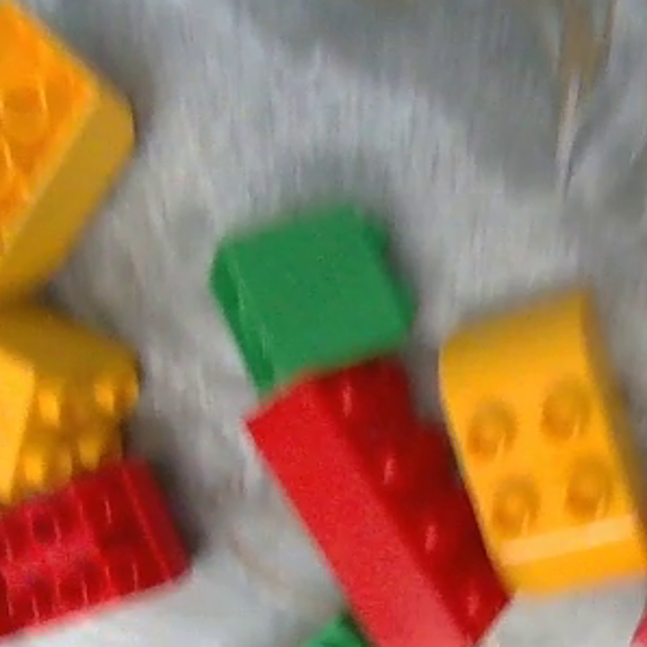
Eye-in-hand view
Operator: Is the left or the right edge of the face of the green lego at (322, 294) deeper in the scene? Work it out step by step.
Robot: Normal (right, down, forward): x=0.22, y=-0.25, z=-0.94
Result: the right edge
